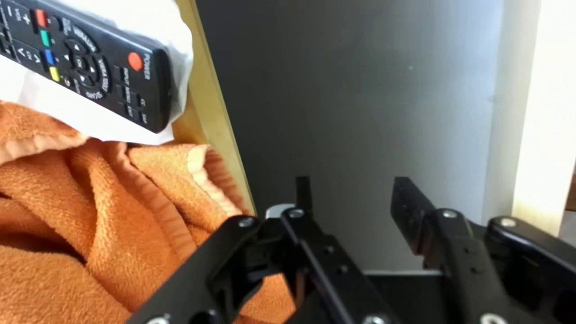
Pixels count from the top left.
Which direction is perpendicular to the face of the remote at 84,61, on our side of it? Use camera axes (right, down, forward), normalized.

(-0.41, 0.48, -0.78)

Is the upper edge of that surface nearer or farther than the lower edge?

Nearer

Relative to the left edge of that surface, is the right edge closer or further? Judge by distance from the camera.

Closer

